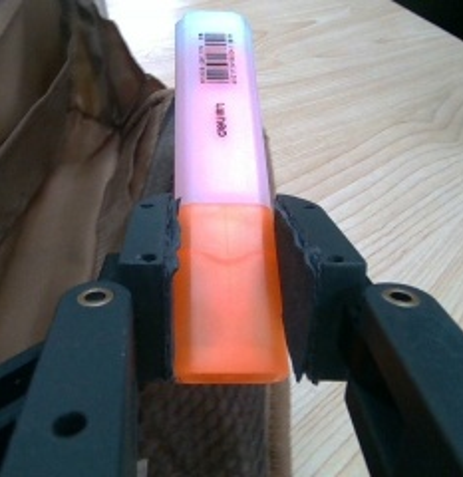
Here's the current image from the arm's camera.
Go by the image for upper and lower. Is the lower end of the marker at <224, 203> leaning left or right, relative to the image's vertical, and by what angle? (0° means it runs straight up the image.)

Right by 3 degrees

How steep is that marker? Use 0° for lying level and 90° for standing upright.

12 degrees

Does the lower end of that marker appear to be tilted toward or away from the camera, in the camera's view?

Toward the camera

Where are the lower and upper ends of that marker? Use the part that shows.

<234, 383> and <212, 11>

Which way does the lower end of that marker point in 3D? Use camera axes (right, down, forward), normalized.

(0.06, 0.89, -0.45)

